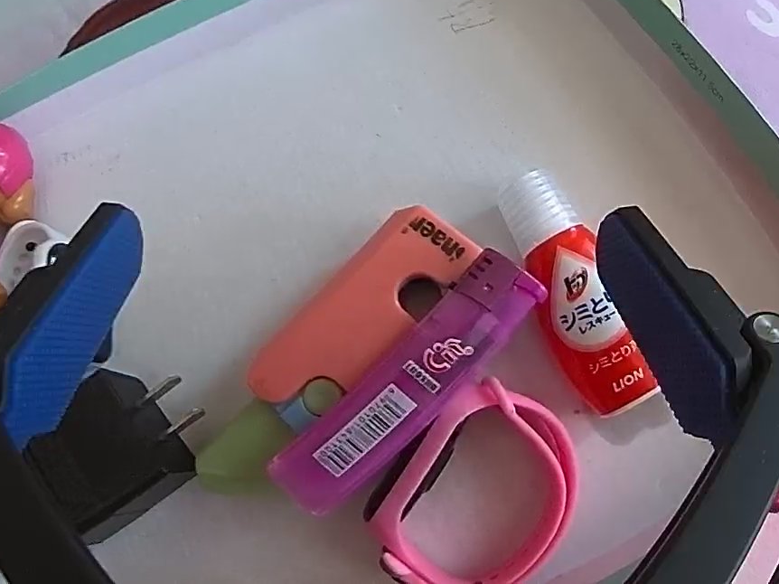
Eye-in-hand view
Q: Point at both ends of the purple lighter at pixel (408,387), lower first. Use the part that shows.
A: (292,498) and (515,263)
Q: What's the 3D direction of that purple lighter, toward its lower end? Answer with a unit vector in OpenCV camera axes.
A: [-0.66, 0.75, -0.08]
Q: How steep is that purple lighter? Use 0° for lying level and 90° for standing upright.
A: 1 deg
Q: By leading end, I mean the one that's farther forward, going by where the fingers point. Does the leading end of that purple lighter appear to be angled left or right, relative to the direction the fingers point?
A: right
